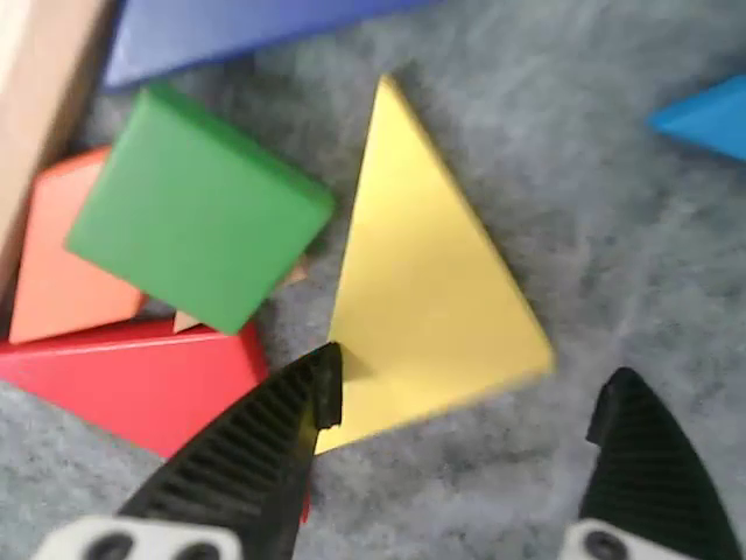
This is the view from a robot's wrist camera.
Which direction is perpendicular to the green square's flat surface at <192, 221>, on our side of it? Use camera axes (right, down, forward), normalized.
[-0.05, 0.50, -0.86]
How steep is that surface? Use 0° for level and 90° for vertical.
2 degrees.
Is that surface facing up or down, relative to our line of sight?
Down.
